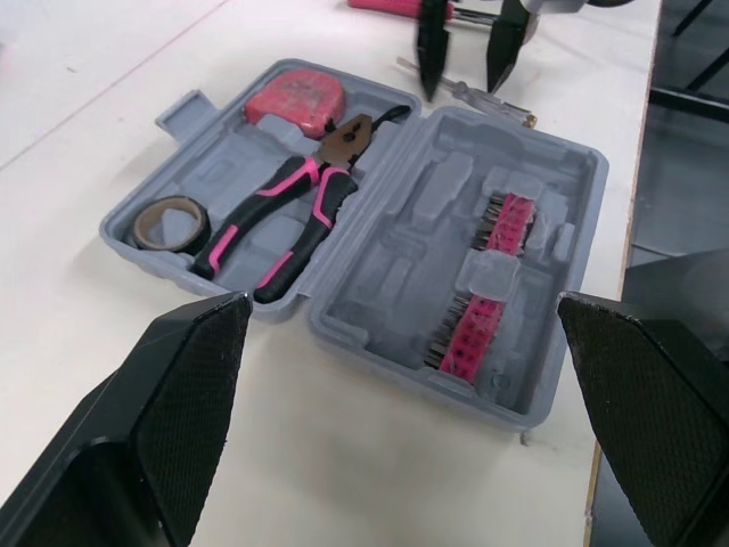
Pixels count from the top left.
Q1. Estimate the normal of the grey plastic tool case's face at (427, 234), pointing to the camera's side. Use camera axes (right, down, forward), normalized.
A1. x=0.03, y=-0.53, z=-0.85

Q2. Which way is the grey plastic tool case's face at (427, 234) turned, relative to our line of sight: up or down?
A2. Up

